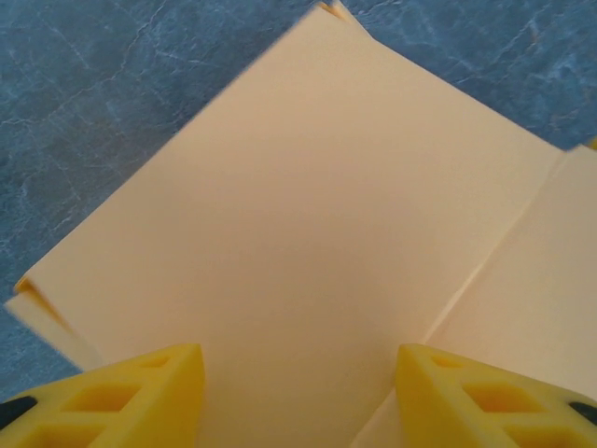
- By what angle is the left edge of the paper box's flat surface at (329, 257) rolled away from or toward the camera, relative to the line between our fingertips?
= 0 degrees
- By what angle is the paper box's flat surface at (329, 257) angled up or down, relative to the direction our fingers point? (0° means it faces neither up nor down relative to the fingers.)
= up by 44 degrees
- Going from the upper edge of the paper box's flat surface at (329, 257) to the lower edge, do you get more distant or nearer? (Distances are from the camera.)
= nearer
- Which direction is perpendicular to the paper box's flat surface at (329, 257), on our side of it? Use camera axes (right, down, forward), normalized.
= [-0.01, -0.31, -0.95]
